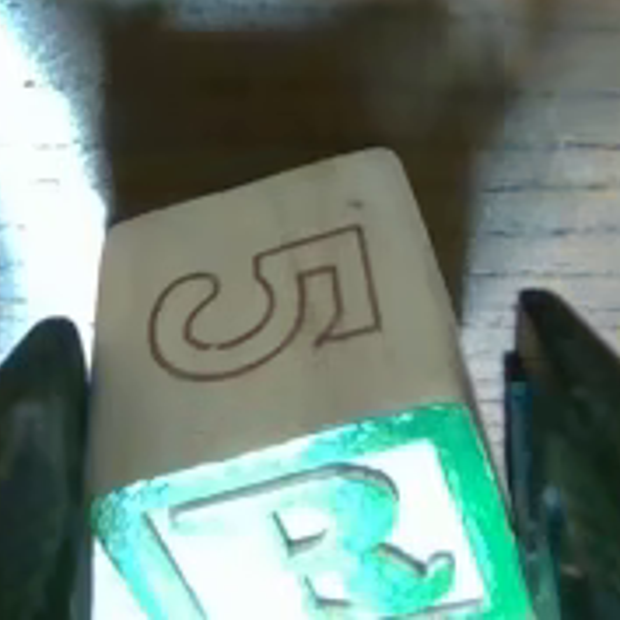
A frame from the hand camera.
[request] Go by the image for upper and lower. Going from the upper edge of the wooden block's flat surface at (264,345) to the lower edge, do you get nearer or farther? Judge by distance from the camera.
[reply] Nearer
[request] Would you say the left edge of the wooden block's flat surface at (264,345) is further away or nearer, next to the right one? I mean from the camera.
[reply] Further away
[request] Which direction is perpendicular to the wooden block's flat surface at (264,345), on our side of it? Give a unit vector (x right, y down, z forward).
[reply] [-0.26, -0.66, -0.71]
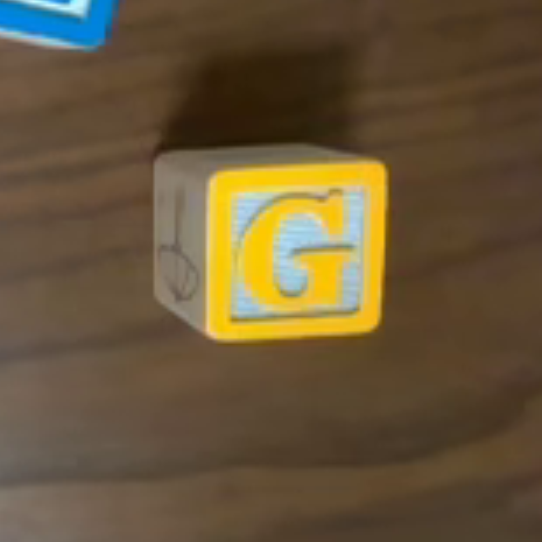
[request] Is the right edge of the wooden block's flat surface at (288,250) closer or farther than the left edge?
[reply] Farther
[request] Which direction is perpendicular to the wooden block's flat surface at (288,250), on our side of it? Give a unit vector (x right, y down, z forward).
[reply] [0.36, 0.19, -0.92]
